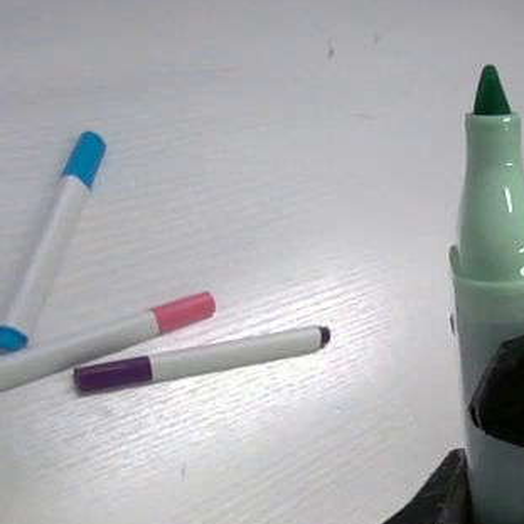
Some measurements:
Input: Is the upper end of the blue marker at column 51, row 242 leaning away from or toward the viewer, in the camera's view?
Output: away
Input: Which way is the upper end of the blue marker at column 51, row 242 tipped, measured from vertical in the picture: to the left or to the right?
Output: right
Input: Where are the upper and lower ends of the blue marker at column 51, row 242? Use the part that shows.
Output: column 97, row 134 and column 5, row 352
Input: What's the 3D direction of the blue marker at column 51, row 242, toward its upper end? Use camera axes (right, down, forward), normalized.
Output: x=0.22, y=-0.82, z=0.53
